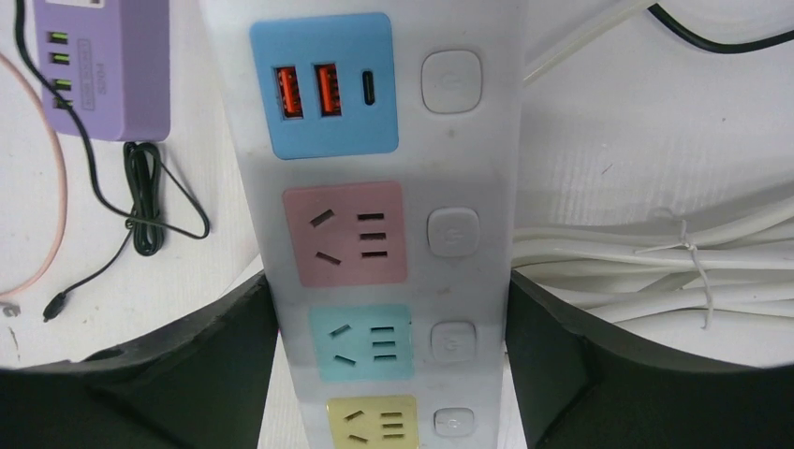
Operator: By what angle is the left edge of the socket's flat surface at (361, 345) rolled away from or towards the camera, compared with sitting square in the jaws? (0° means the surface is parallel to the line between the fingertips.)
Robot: 0°
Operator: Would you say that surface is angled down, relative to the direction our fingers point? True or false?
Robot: false
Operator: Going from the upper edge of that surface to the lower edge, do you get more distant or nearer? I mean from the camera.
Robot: more distant
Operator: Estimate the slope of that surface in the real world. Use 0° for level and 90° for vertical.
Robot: 16°
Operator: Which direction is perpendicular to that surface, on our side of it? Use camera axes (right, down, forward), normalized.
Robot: x=-0.01, y=0.41, z=-0.91
